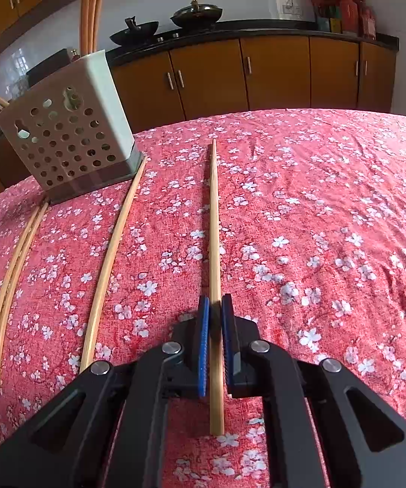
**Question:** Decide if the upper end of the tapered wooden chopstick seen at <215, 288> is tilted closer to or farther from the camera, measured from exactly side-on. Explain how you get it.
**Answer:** Ends: upper <213, 139>; lower <216, 435>
Axis, lower to upper (right, down, forward): (0.02, -0.78, 0.63)
Result: Farther from the camera.

